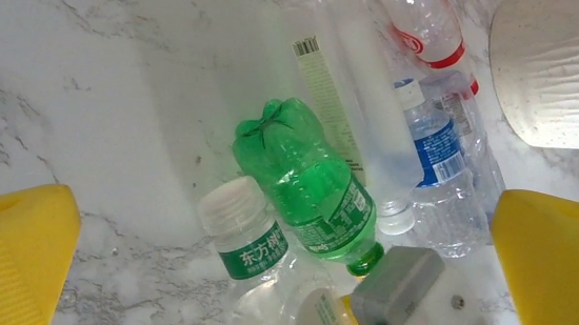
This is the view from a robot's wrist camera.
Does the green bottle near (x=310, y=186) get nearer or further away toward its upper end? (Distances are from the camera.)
Nearer.
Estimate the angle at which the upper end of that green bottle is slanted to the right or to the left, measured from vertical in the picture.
Left by 34 degrees.
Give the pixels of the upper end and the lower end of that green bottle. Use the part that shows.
(x=258, y=108) and (x=368, y=272)
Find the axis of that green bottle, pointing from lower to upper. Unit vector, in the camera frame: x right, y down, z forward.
(-0.54, -0.79, -0.28)
